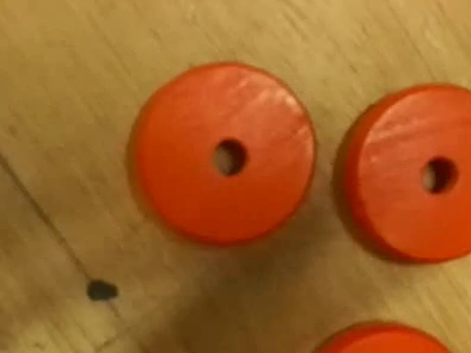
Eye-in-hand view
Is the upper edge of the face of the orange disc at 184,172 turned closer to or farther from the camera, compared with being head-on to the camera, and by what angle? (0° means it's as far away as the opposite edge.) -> Farther by 1°
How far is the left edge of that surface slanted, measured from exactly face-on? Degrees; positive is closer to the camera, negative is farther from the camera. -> 3
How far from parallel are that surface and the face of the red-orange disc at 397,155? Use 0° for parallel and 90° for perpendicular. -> 1°
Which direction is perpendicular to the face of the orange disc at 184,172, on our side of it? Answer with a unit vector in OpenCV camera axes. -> x=0.11, y=-0.02, z=-0.99
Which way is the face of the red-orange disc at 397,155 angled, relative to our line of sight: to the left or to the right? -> Right
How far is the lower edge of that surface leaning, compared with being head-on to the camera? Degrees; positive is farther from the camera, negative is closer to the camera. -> -3
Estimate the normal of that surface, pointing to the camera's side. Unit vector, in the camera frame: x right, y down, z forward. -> x=0.11, y=-0.04, z=-0.99
